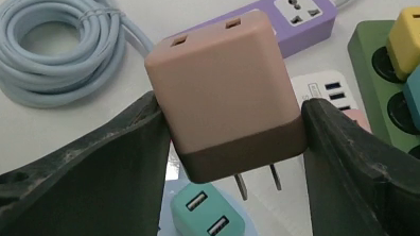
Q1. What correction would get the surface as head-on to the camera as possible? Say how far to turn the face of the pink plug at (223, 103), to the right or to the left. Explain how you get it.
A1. Normal (right, down, forward): x=-0.06, y=0.32, z=-0.95
Result: turn it to the right by 2 deg

